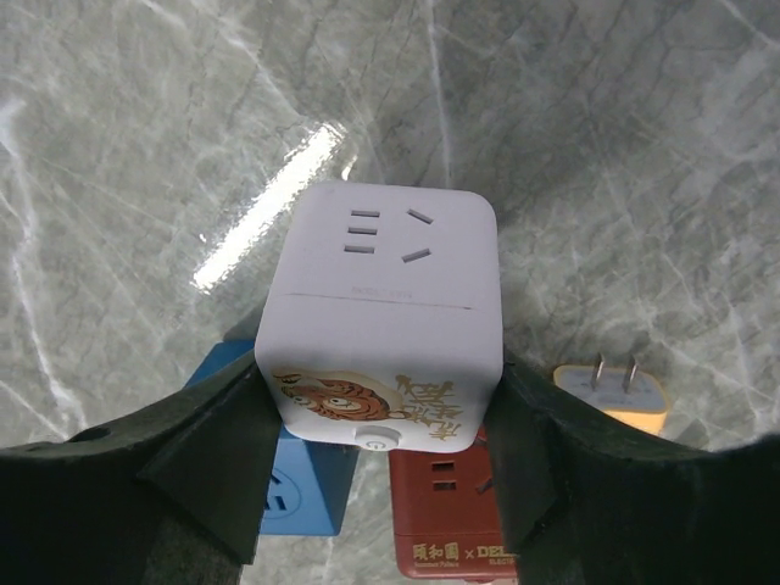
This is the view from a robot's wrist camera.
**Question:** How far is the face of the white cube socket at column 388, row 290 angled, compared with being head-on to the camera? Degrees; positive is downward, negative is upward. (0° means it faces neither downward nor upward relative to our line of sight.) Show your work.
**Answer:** Normal (right, down, forward): [0.01, -0.54, -0.84]
Result: -33

